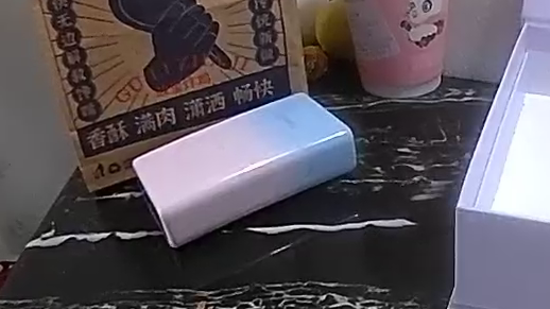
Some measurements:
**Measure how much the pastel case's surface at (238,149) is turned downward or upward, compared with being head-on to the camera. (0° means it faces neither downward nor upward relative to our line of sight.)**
57° upward

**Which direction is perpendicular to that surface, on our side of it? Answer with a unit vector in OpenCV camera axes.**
[-0.17, -0.82, -0.55]

